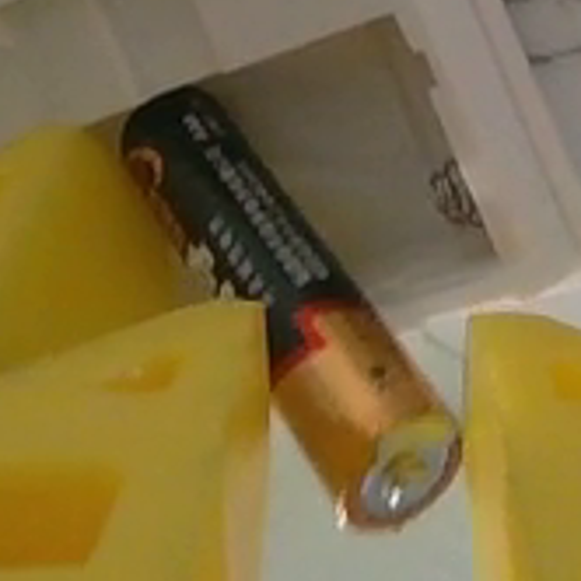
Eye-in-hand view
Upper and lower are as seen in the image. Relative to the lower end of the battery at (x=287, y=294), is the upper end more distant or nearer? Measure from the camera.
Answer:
more distant
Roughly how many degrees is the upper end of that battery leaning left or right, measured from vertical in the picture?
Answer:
34° left
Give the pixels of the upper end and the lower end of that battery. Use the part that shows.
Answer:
(x=156, y=98) and (x=428, y=505)
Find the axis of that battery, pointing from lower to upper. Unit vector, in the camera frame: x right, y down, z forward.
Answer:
x=-0.53, y=-0.76, z=0.38
